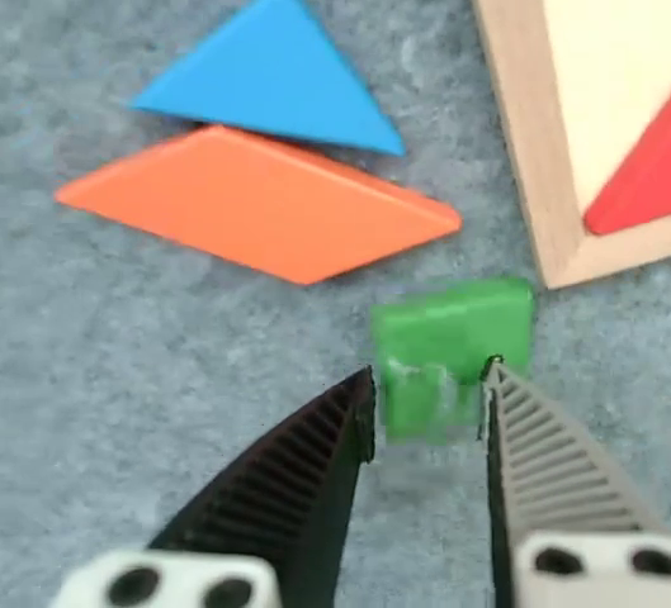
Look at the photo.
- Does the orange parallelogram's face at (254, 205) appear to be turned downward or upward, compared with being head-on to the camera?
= down
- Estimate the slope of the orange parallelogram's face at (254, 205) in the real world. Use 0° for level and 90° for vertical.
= 2 degrees
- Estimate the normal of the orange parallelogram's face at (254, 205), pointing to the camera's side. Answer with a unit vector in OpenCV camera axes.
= [-0.05, 0.54, -0.84]
